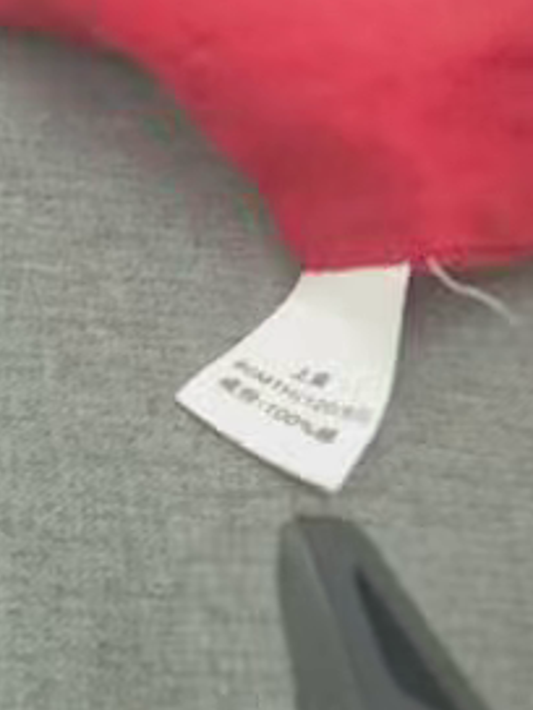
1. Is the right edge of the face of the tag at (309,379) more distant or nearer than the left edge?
More distant
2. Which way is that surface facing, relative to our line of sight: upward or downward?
Up
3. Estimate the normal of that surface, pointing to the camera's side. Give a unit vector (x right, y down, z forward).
[0.22, -0.63, -0.74]
